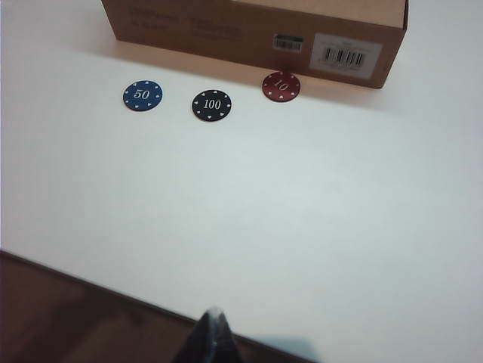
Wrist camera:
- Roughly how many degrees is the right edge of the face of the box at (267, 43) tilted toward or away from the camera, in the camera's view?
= 17 deg toward
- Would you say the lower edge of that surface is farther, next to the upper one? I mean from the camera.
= Yes
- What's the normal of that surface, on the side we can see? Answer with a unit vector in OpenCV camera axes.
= x=-0.28, y=0.82, z=-0.49
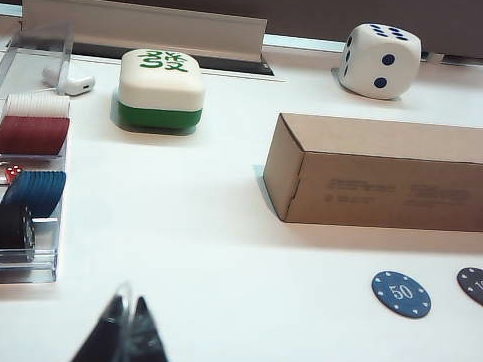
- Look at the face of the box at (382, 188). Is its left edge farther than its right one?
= No
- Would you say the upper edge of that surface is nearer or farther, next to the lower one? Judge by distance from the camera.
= Nearer
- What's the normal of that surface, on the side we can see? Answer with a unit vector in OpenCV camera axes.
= x=0.21, y=0.56, z=-0.80
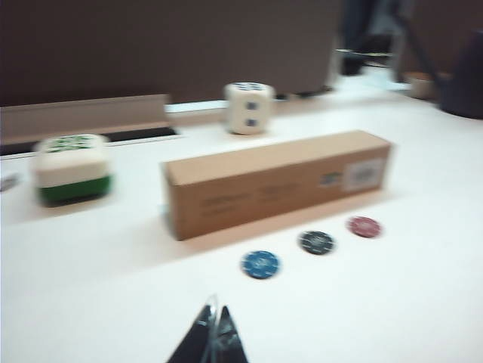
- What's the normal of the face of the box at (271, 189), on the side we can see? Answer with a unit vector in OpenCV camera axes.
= x=0.41, y=0.42, z=-0.81
